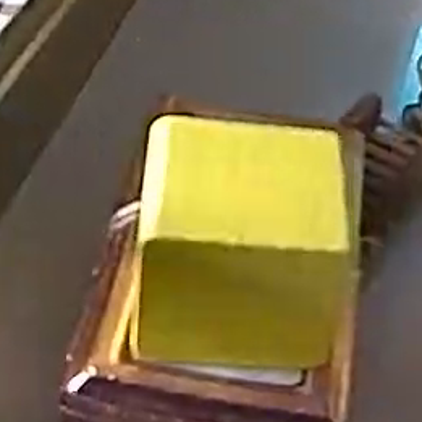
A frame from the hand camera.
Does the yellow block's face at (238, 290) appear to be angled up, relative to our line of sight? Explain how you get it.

Normal (right, down, forward): (-0.05, 0.69, -0.72)
Result: No.

